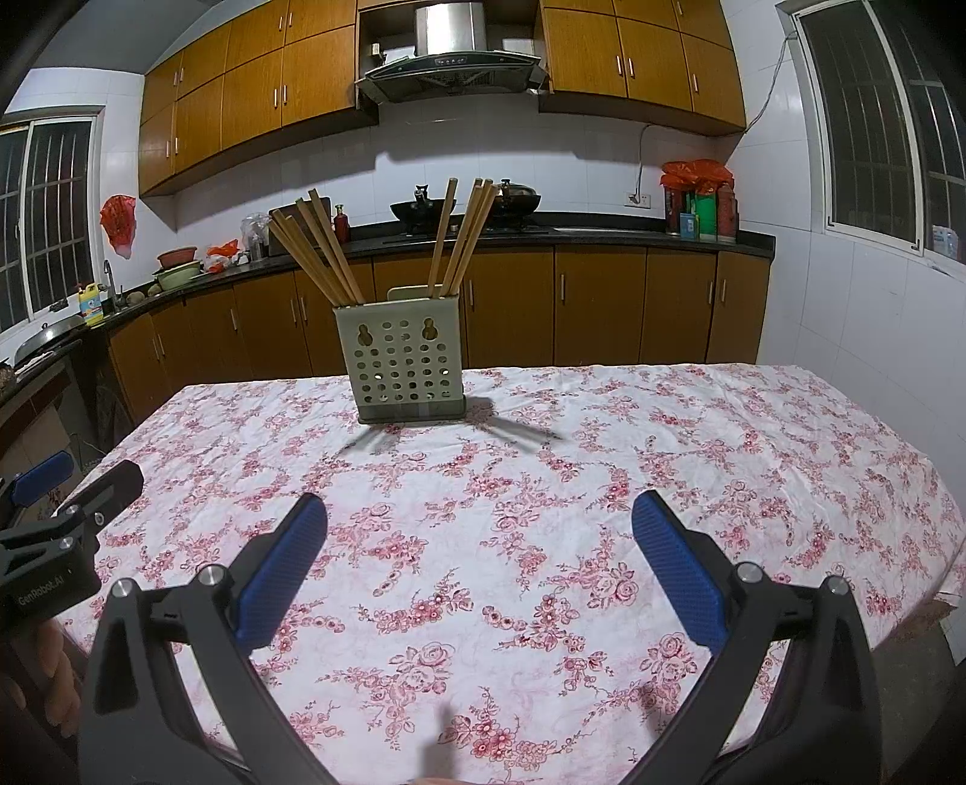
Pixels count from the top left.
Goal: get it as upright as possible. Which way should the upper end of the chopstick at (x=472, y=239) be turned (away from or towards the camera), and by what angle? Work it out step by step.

Ends: upper (x=494, y=182); lower (x=452, y=296)
Axis, lower to upper (right, down, forward): x=0.34, y=-0.72, z=-0.60
Up: x=-0.04, y=-0.89, z=-0.45
Result: turn it 14° away from the camera

